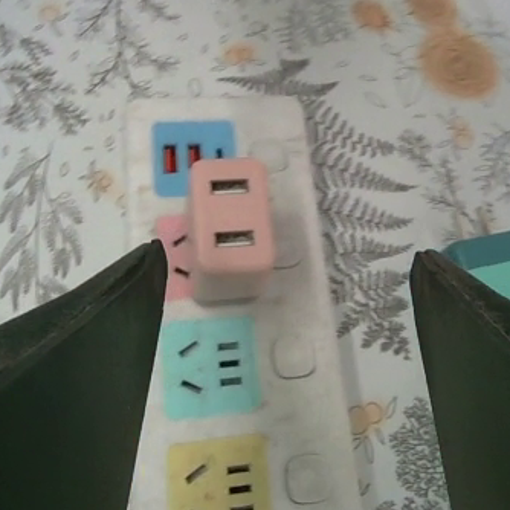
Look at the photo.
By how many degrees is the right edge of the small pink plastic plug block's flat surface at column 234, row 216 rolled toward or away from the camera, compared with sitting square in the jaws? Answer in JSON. {"direction": "away", "degrees": 11}
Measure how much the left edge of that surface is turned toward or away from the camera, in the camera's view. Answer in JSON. {"direction": "toward", "degrees": 6}
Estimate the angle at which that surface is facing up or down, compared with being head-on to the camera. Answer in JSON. {"direction": "up", "degrees": 20}
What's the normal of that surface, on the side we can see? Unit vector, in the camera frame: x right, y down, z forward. x=0.13, y=-0.28, z=-0.95
